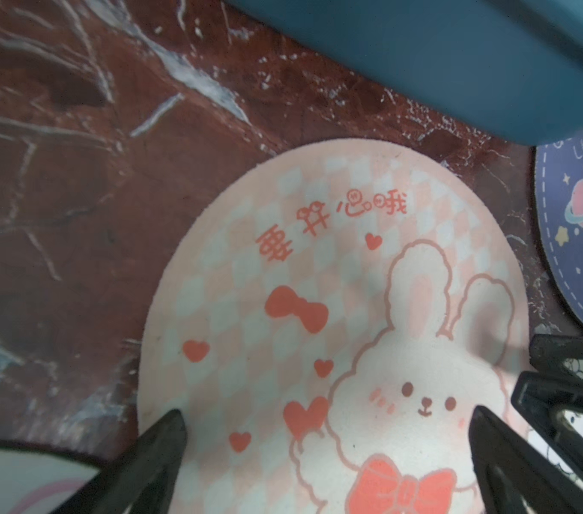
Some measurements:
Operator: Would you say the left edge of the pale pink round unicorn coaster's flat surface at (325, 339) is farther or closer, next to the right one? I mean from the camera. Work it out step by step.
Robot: Normal (right, down, forward): [0.21, -0.02, -0.98]
Result: Closer
